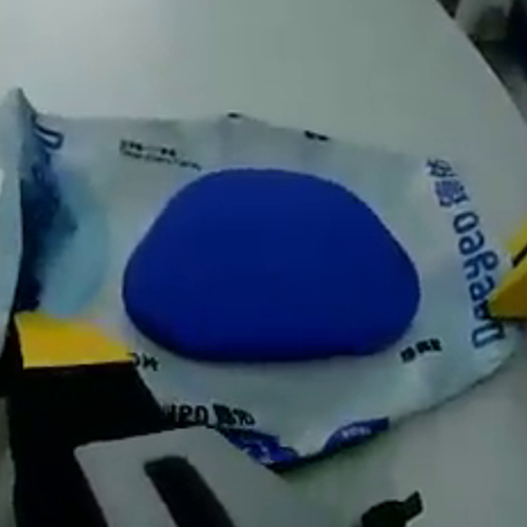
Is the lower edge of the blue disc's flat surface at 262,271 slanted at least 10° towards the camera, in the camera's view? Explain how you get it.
Normal (right, down, forward): [0.37, -0.54, -0.76]
Result: Yes.
